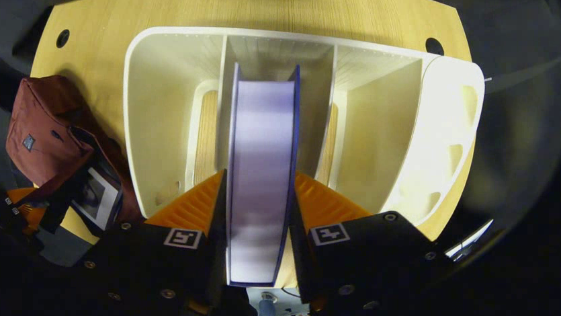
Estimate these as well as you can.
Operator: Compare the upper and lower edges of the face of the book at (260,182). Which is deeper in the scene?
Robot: Lower
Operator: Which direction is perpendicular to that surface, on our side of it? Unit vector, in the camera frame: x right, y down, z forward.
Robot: (0.15, 0.11, -0.98)
